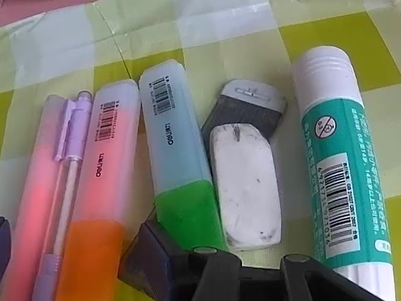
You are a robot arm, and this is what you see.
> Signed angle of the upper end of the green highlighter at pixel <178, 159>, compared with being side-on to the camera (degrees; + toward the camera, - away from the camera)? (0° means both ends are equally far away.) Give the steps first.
Ends: upper <159, 62>; lower <193, 257>
Axis, lower to upper (right, down, forward): [-0.18, -0.78, 0.60]
Result: -38
